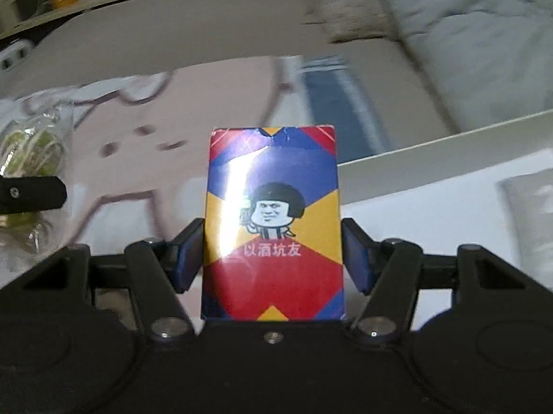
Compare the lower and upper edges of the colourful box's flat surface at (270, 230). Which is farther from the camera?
upper
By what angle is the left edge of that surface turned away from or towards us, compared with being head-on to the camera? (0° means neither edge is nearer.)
4° away
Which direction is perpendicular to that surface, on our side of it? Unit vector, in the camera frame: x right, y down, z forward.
[-0.05, -0.30, -0.95]
